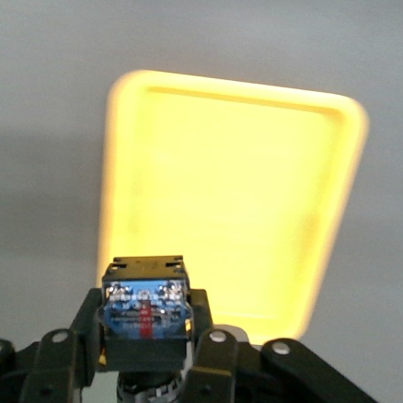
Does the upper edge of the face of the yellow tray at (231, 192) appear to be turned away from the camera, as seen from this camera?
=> no
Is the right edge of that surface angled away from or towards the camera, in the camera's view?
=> away from the camera
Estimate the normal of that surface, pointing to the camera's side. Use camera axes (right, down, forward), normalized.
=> [0.11, 0.37, -0.92]
